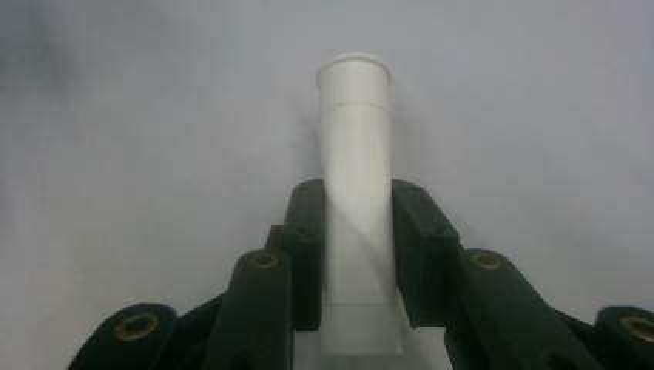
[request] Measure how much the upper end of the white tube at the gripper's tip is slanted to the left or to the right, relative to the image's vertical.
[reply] Left by 2°
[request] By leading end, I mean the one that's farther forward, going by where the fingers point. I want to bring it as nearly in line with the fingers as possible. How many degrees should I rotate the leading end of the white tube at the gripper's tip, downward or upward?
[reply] Turn it down by 58°
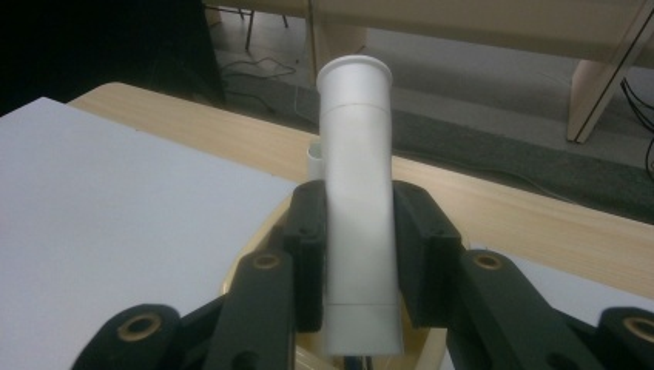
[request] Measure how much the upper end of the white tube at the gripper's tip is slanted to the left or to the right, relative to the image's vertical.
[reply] Left by 3°
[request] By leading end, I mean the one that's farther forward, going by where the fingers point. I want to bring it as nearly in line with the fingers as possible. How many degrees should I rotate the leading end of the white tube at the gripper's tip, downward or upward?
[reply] Turn it down by 51°
